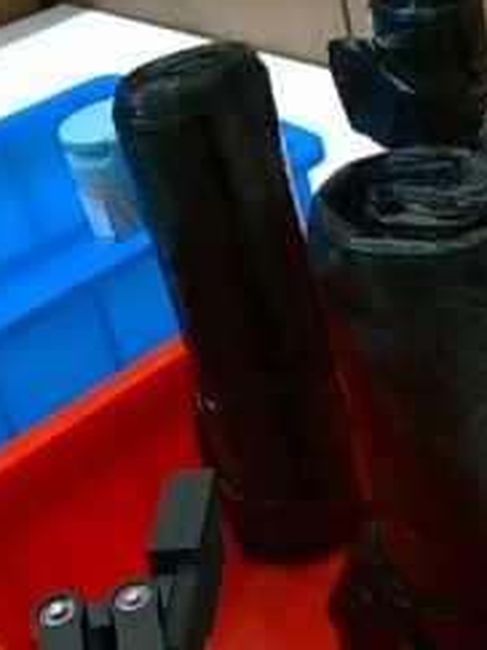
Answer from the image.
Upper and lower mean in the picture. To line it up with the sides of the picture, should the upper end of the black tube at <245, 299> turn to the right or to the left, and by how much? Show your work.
Ends: upper <189, 49>; lower <304, 559>
Result: turn it 13 degrees to the right
